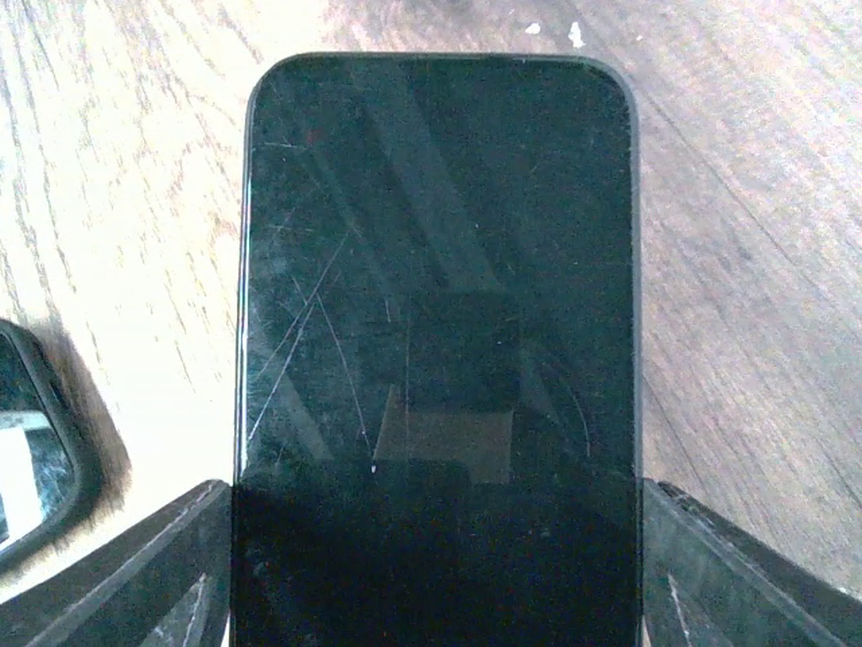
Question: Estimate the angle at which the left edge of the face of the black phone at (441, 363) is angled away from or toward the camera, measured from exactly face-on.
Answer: 1° toward

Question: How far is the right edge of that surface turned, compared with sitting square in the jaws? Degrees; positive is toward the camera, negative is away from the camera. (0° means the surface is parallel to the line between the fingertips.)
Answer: -1

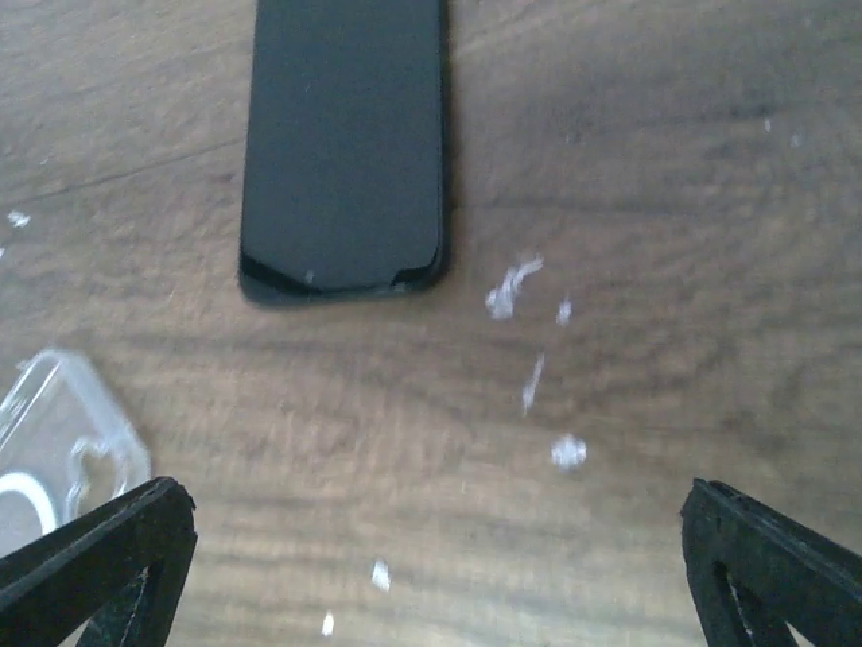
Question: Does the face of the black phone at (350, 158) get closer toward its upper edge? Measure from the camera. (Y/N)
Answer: N

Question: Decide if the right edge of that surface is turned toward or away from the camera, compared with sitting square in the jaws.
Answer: toward

